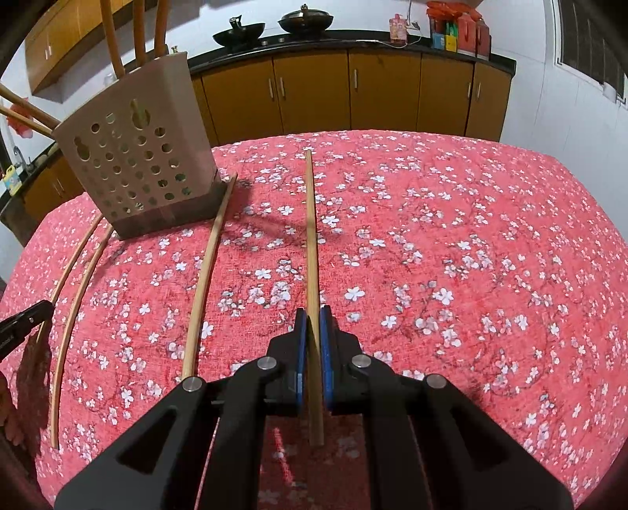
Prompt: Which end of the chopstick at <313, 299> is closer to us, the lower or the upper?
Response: Lower.

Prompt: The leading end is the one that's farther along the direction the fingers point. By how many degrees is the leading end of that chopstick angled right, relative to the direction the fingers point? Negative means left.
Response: -1

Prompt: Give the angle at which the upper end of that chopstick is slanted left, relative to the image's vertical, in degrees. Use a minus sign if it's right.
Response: 1

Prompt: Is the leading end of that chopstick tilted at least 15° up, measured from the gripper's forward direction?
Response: Yes.

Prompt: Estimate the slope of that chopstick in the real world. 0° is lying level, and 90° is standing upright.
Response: 1°.

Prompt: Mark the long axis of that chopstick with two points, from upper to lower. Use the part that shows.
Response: <310, 150> and <316, 445>

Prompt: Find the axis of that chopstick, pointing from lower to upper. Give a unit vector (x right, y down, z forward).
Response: [-0.02, -0.75, 0.66]

